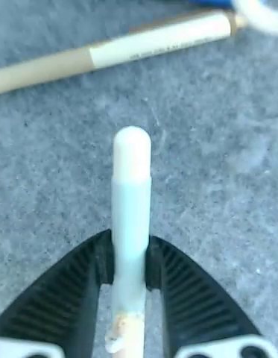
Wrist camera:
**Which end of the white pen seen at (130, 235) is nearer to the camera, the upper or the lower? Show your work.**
Ends: lower (127, 357); upper (132, 127)
Axis, upper to lower (right, down, forward): (-0.03, 0.96, 0.27)
Result: Upper.

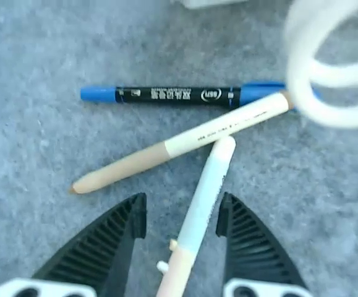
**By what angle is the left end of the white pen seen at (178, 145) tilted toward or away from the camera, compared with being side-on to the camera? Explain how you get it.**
Ends: left (70, 191); right (289, 98)
Axis, right to left (right, down, forward): (-0.91, 0.38, 0.15)
Result: Away by 10°.

